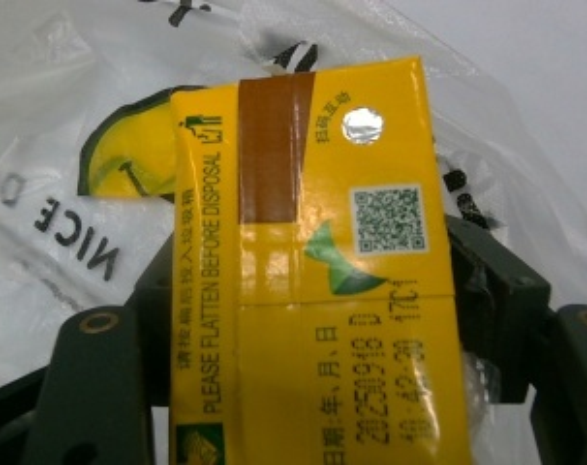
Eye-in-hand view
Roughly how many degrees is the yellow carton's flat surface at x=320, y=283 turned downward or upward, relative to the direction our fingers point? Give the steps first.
Normal (right, down, forward): (-0.12, -0.20, -0.97)
Fingers: (0.01, -0.31, 0.95)
Result: 29 degrees up
